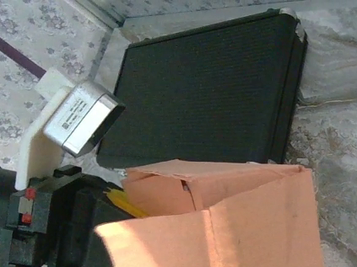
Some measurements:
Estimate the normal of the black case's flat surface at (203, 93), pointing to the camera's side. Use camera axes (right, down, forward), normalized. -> [-0.66, -0.38, -0.65]
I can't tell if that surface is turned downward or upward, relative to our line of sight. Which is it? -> Up
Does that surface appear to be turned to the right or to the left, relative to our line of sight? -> Left
